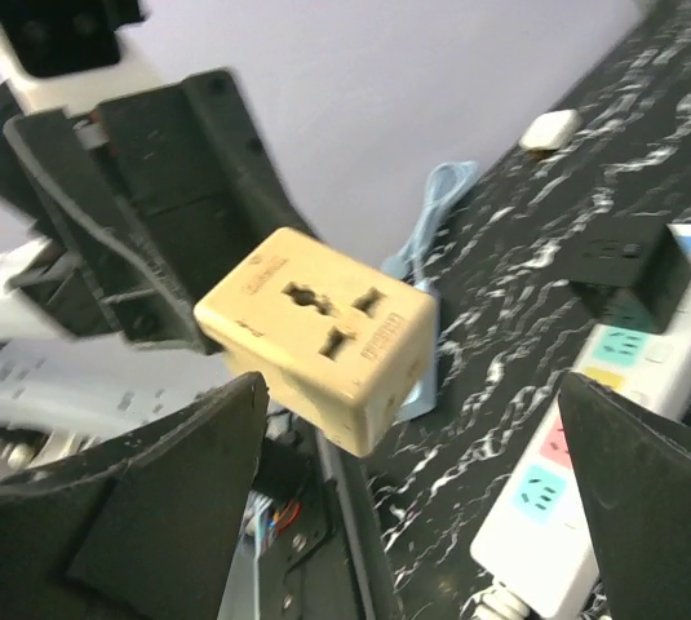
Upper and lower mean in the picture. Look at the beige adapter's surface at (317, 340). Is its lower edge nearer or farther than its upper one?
Nearer.
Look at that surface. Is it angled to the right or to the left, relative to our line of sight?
Left.
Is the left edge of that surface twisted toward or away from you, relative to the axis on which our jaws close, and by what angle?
Toward by 1 degree.
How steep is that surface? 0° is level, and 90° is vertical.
42 degrees.
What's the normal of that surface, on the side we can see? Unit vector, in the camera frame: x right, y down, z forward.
(-0.10, -0.59, -0.80)
